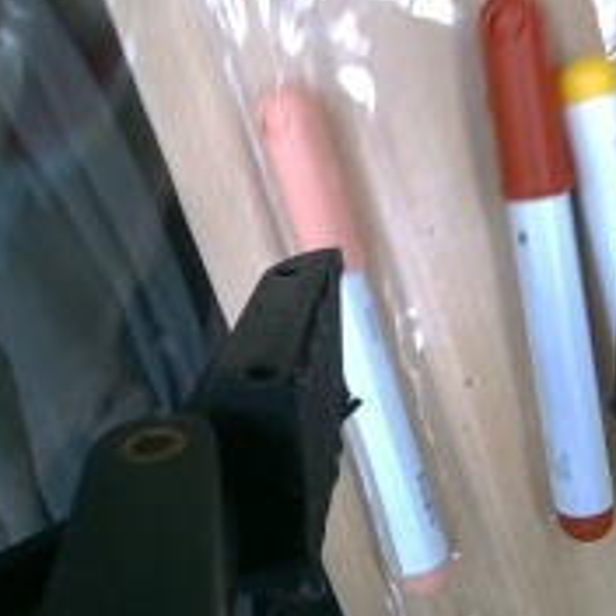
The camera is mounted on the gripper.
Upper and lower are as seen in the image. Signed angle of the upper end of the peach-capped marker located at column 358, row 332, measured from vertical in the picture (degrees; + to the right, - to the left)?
-15
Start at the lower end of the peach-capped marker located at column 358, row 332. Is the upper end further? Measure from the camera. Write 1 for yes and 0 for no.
0
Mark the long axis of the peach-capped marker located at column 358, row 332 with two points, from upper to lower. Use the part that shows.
column 292, row 84 and column 429, row 593
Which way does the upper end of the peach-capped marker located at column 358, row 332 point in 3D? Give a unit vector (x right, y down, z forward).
(-0.27, -0.94, -0.21)
